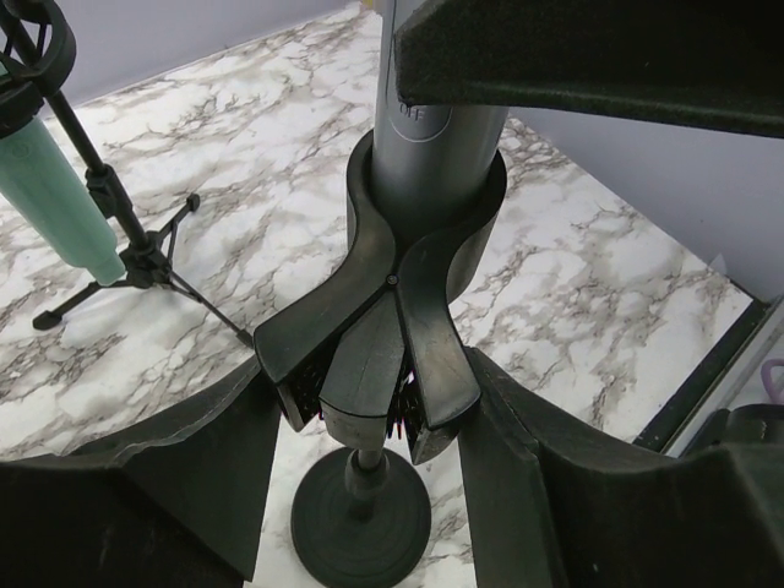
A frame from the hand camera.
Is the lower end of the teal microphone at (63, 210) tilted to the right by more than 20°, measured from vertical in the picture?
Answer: yes
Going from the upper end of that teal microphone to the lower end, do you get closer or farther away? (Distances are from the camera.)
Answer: farther away
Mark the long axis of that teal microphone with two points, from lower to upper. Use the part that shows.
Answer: (114, 282) and (2, 126)
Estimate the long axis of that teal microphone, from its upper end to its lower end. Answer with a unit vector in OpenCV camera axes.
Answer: x=-0.15, y=0.48, z=0.86
